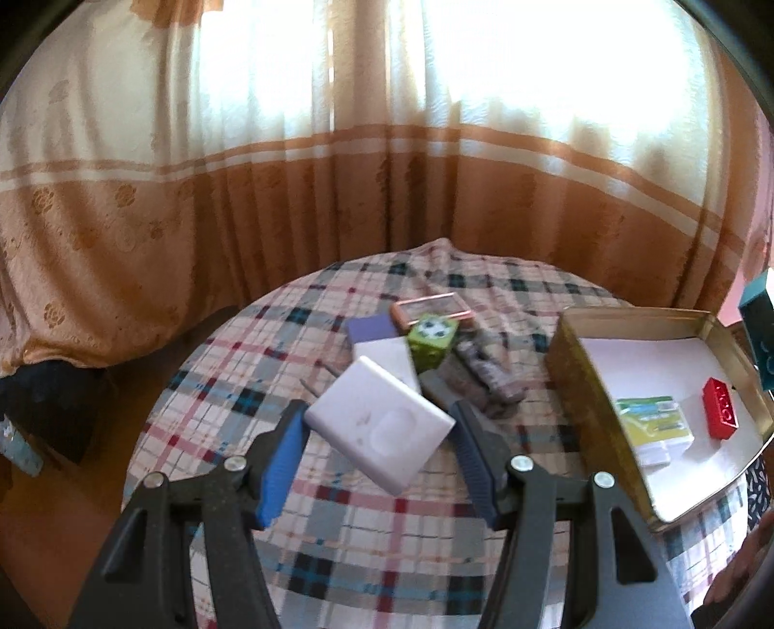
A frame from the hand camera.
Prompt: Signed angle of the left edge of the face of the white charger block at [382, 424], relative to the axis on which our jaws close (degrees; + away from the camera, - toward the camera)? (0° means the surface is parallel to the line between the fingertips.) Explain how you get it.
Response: Normal (right, down, forward): [0.06, -0.57, -0.82]
Line between the fingertips: [1.00, 0.01, 0.04]
Result: -1

